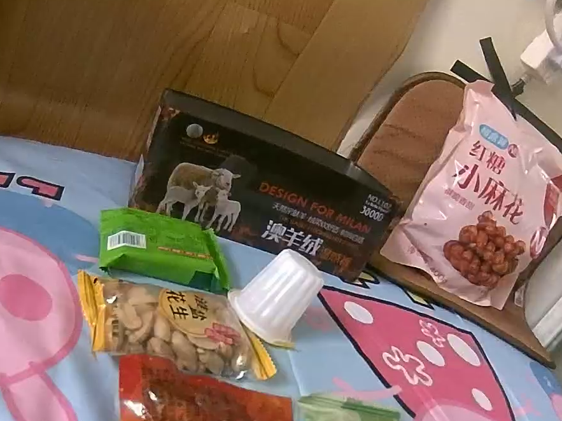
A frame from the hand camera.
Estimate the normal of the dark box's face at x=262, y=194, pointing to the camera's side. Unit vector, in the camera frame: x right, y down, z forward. [0.23, 0.37, -0.90]
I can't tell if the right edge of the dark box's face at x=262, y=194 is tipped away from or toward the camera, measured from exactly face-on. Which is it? Away.
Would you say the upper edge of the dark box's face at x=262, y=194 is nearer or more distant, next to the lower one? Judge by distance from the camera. Nearer.
